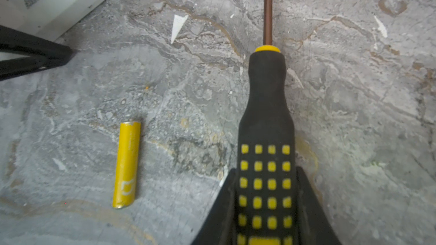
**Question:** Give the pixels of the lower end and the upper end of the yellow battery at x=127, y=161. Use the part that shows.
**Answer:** x=122, y=207 and x=131, y=121

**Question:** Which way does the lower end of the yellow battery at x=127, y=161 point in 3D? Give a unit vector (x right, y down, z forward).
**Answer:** [-0.01, 1.00, 0.09]

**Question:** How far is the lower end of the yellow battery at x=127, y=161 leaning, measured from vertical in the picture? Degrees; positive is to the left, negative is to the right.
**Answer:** 6

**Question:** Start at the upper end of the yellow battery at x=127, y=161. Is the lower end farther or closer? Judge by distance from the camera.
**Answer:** farther

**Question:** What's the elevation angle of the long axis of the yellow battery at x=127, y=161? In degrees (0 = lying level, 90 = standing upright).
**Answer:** 2 degrees

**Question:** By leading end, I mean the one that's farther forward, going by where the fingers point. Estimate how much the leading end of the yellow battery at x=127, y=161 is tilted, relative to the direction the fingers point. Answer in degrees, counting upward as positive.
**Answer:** 54

